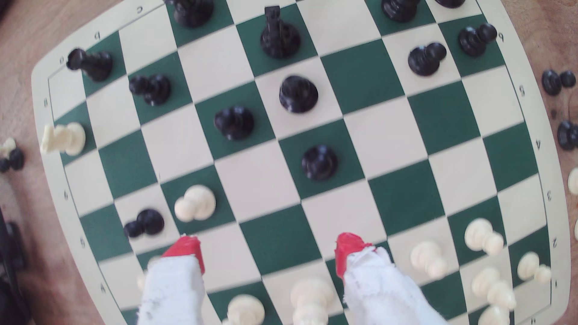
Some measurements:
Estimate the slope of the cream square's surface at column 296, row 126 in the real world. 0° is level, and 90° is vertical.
0 degrees

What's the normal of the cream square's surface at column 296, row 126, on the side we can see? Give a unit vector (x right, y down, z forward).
[-0.08, 0.05, -1.00]

